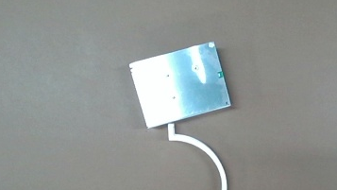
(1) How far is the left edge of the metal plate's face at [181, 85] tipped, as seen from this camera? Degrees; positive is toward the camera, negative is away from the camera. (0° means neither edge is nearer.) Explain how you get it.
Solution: Normal (right, down, forward): (-0.10, -0.05, -0.99)
Result: -4
